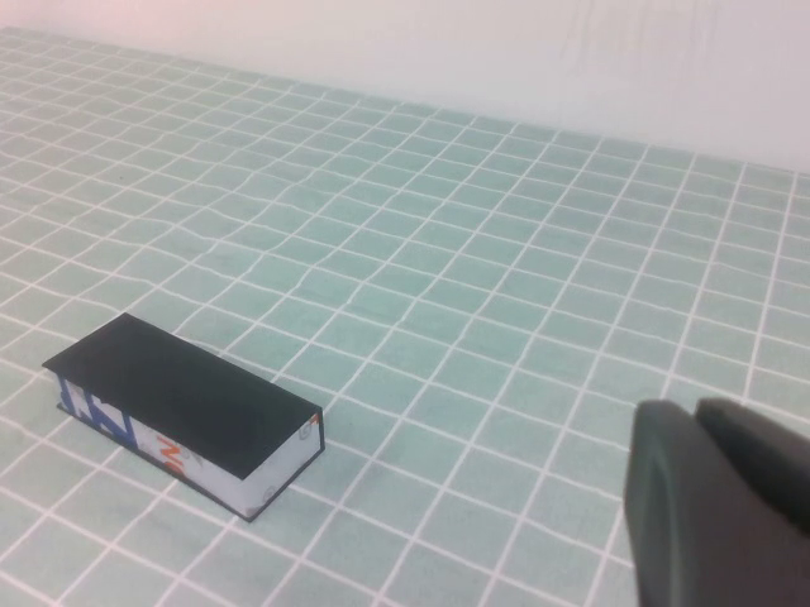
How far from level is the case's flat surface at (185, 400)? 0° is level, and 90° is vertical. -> 1°.
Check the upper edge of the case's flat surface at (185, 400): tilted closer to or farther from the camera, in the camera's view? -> Farther.
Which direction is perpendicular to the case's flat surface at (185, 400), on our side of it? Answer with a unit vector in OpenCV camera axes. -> (0.01, -0.79, -0.61)
